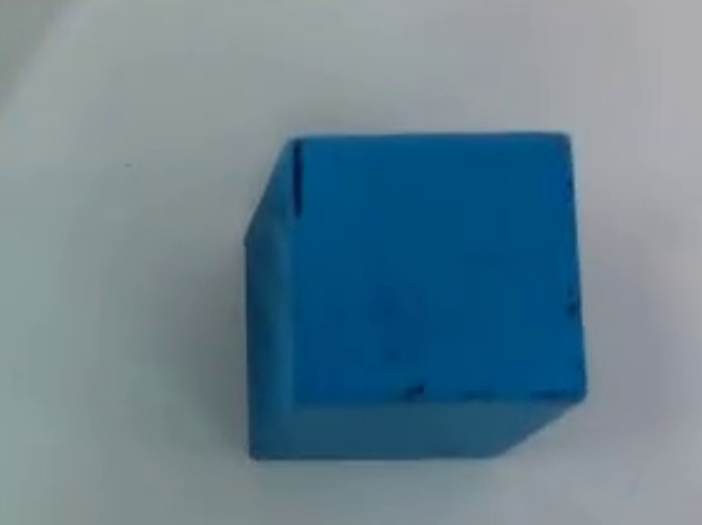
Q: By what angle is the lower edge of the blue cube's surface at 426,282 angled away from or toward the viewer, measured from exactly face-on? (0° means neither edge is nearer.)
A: 19 deg toward the viewer.
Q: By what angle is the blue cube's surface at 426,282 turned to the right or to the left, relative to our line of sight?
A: 16 deg to the right.
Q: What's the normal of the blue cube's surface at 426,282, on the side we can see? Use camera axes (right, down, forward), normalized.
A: [0.22, -0.33, -0.92]
